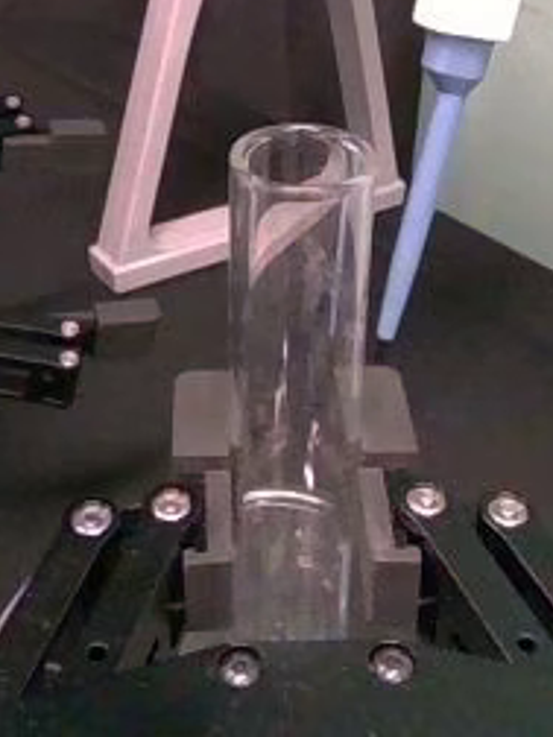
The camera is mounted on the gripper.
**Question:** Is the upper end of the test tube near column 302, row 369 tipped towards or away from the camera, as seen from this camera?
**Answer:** towards the camera

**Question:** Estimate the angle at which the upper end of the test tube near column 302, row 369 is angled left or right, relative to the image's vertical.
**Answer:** right by 1 degree

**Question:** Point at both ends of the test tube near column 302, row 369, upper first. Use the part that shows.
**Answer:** column 305, row 124 and column 299, row 641

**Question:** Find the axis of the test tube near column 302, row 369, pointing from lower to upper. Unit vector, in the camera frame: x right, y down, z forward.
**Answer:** [0.01, -0.85, -0.53]

